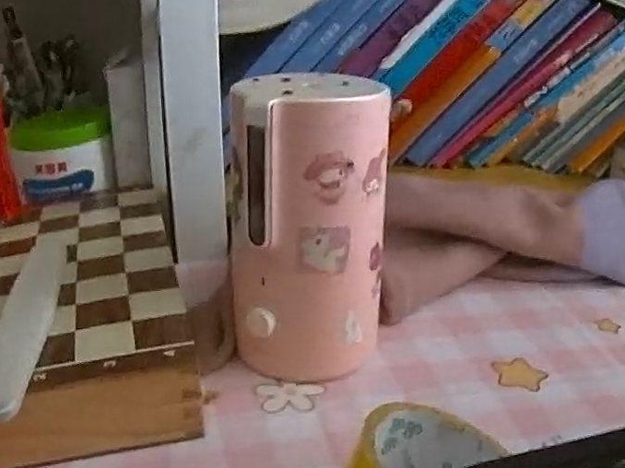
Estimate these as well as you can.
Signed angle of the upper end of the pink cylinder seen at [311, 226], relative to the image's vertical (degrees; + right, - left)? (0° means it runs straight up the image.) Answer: 0
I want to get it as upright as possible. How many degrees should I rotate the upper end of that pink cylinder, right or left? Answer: turn it 1 degree right
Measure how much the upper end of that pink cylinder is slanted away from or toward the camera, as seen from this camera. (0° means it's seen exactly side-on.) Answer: 23 degrees toward
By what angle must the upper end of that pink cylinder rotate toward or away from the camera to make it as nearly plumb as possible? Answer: 0 degrees
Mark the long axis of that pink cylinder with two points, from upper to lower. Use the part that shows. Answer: [313, 74] and [310, 380]
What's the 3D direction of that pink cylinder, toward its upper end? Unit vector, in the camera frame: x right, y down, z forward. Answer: [0.01, -0.92, -0.38]
